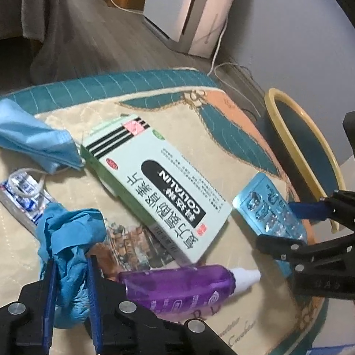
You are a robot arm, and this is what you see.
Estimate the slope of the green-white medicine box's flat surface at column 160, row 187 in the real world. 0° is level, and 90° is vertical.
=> 3 degrees
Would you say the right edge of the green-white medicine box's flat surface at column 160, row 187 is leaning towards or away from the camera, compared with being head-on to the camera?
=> away from the camera
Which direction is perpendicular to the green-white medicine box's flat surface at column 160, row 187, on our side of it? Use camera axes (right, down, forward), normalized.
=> x=0.47, y=-0.50, z=-0.73
